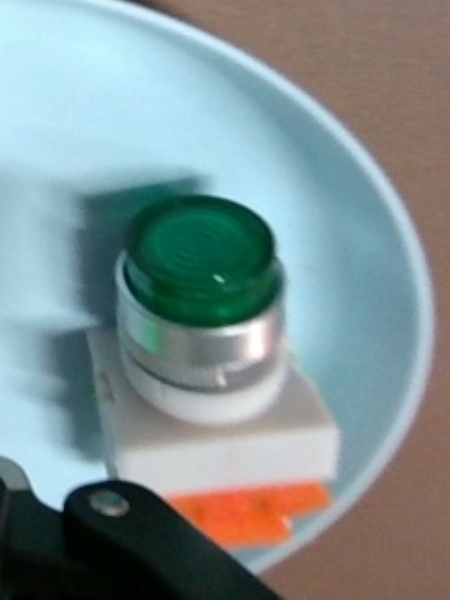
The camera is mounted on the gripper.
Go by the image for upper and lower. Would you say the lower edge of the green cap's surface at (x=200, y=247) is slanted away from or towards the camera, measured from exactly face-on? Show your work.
Normal (right, down, forward): [0.05, -0.42, -0.91]
Result: towards
